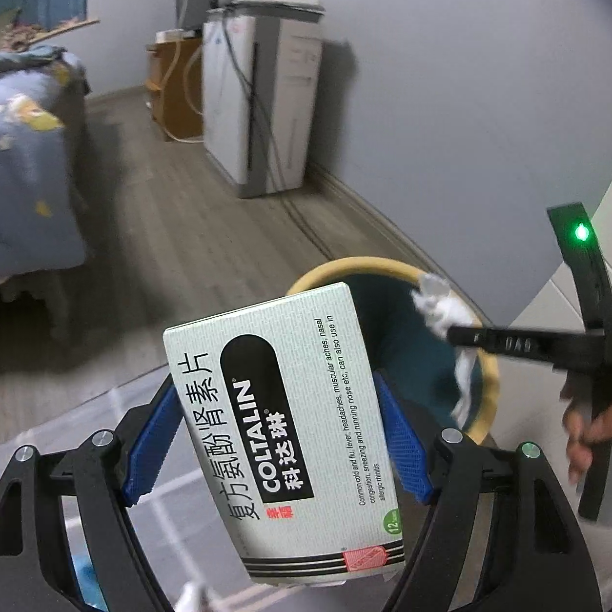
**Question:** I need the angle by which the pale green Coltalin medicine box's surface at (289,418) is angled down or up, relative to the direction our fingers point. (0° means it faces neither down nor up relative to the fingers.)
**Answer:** 23° up

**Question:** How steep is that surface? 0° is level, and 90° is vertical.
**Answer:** 35°

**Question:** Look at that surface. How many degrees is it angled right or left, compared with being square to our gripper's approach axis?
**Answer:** 11° left

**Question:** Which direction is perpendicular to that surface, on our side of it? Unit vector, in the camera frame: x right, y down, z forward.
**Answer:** (-0.07, -0.11, -0.99)

